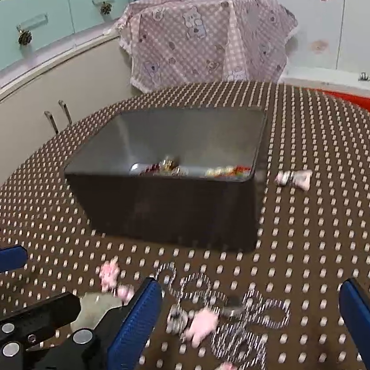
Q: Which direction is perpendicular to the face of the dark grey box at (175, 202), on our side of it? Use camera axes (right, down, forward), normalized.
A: [-0.30, 0.65, -0.70]
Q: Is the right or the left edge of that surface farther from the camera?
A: Left
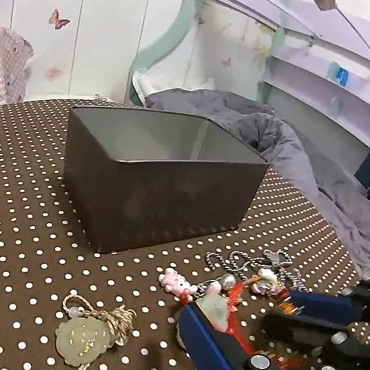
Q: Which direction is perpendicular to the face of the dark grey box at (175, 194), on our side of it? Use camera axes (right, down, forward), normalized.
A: [0.54, 0.56, -0.63]
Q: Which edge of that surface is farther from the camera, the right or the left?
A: Right
